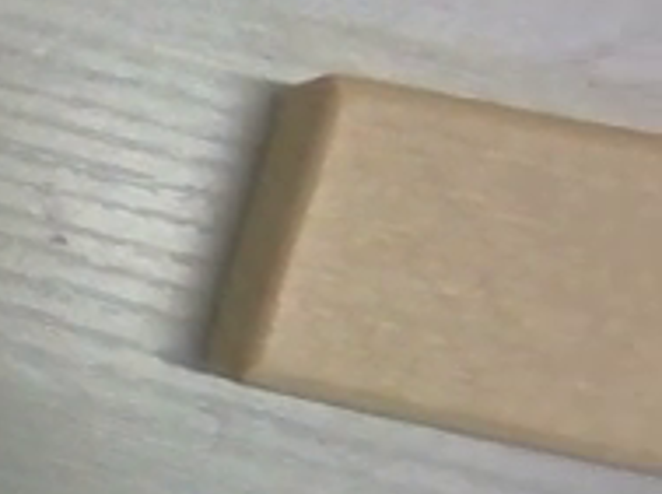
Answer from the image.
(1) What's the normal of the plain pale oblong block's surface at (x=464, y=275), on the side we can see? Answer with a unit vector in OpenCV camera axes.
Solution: [0.29, 0.05, -0.95]
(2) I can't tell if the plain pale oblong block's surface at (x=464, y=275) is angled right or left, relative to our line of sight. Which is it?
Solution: right
